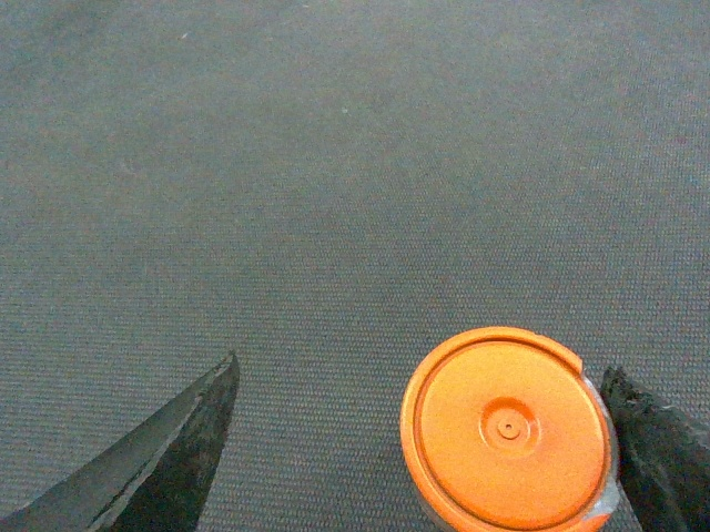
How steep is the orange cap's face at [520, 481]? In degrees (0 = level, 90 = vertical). 4 deg.
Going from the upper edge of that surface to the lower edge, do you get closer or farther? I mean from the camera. Closer.
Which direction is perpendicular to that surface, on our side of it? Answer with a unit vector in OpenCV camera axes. (-0.09, -0.55, -0.83)
